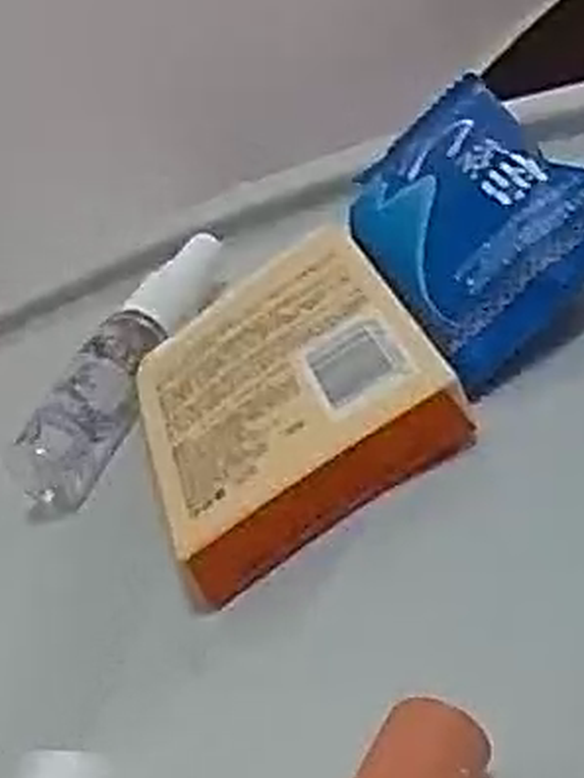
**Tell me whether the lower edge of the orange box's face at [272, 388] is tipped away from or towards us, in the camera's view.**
towards us

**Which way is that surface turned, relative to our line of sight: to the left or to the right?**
to the left

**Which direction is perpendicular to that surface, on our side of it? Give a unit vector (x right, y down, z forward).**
x=-0.51, y=-0.72, z=-0.47

